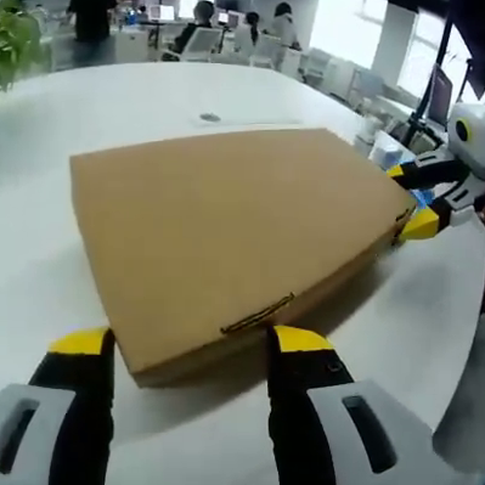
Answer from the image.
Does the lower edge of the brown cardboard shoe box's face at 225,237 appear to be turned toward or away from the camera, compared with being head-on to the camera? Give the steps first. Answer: Normal (right, down, forward): x=0.25, y=-0.64, z=-0.73
Result: Toward the camera
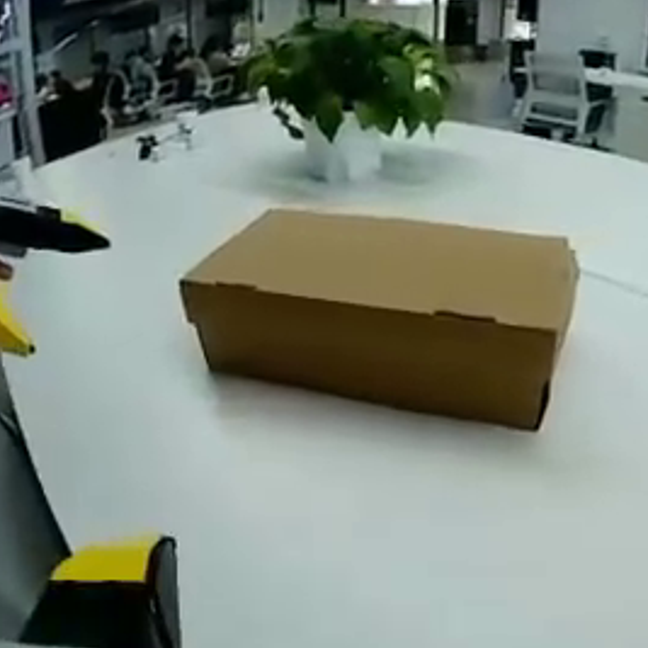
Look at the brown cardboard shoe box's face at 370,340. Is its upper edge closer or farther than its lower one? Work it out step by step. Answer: Normal (right, down, forward): x=-0.42, y=0.56, z=-0.71
Result: Closer
